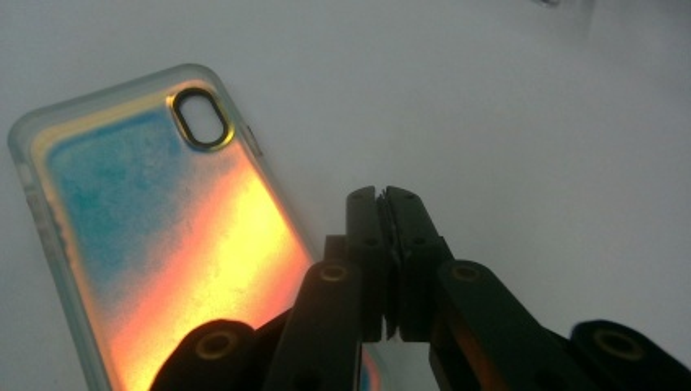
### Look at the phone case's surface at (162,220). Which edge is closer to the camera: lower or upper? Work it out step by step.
Normal (right, down, forward): x=0.18, y=-0.41, z=-0.90
Result: The lower edge

